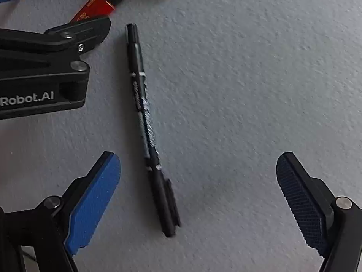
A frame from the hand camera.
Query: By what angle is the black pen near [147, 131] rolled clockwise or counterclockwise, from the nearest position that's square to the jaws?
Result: Counterclockwise by 11 degrees.
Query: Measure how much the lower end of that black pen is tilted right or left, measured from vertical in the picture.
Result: Right by 12 degrees.
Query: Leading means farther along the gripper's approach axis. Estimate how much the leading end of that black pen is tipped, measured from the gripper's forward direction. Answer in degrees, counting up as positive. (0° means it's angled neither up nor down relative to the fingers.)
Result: 74
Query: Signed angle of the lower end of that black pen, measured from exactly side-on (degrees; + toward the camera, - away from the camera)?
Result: -8
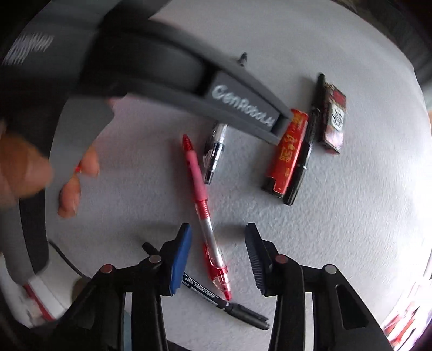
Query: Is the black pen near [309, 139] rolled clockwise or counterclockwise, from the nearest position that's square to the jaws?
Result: Clockwise.
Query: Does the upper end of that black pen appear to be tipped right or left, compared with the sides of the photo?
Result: Right.
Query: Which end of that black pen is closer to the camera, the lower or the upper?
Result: Lower.
